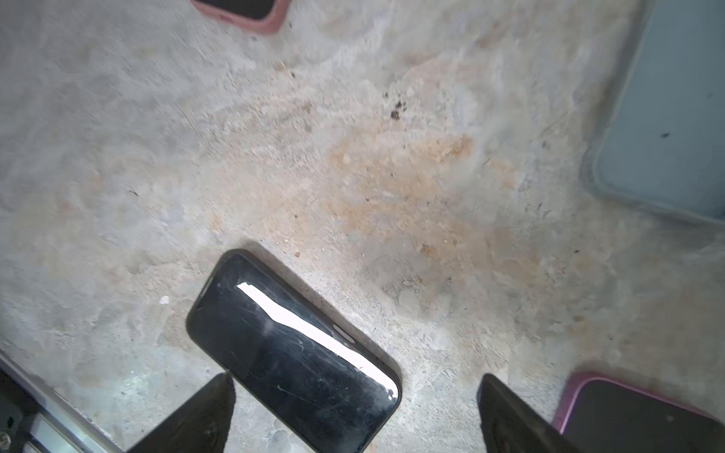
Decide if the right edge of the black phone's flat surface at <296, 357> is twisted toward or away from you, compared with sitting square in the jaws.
Toward
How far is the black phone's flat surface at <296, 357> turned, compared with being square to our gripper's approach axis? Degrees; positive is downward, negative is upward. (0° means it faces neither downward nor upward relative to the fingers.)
-23
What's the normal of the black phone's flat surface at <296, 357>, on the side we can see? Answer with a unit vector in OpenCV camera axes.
x=-0.13, y=0.00, z=-0.99
